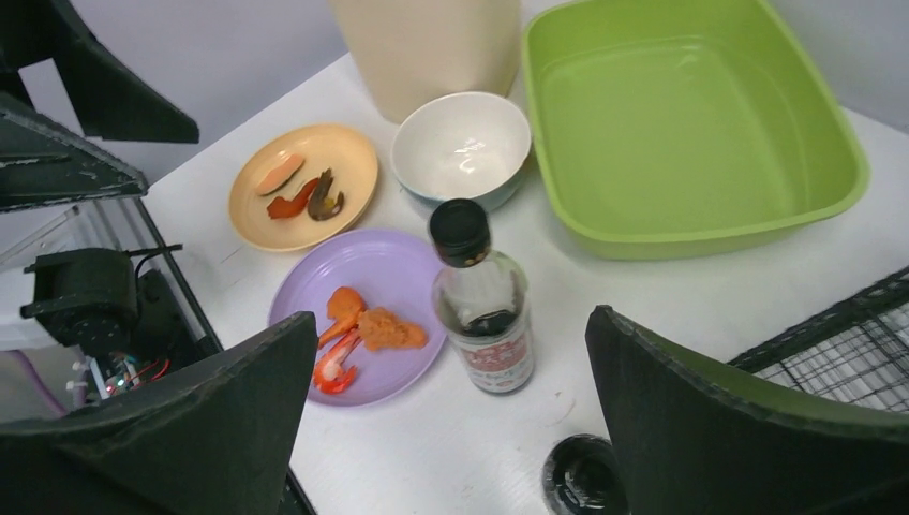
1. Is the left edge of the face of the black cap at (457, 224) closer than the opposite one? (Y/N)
N
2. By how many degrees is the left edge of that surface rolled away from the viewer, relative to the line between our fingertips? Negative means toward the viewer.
12
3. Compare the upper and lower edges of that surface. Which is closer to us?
the lower edge
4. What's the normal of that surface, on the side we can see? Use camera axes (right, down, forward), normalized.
x=-0.21, y=-0.49, z=-0.84
